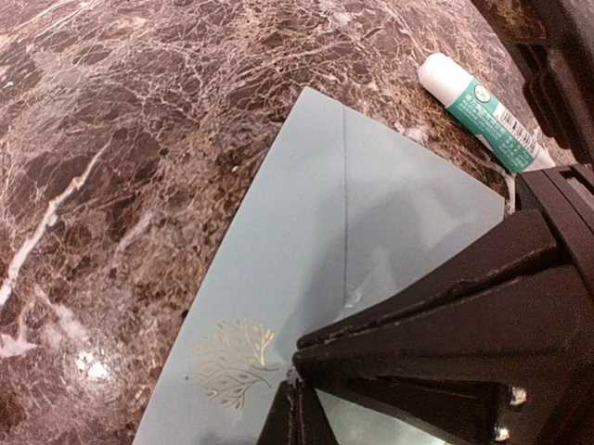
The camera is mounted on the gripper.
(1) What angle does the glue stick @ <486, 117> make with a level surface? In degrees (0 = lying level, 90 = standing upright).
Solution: 2 degrees
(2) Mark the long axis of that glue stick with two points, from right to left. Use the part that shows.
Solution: <542, 177> and <423, 62>
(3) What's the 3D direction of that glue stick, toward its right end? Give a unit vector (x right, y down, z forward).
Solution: x=0.77, y=0.64, z=-0.05
